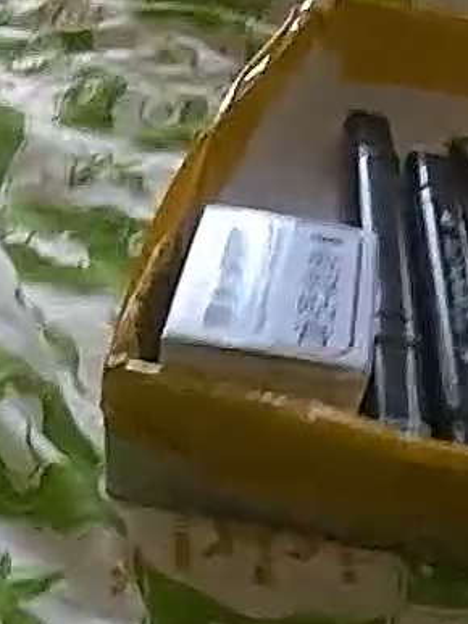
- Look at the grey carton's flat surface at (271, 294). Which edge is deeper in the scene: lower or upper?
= Upper
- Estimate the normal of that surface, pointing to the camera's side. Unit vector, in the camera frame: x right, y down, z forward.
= [0.12, -0.79, -0.61]
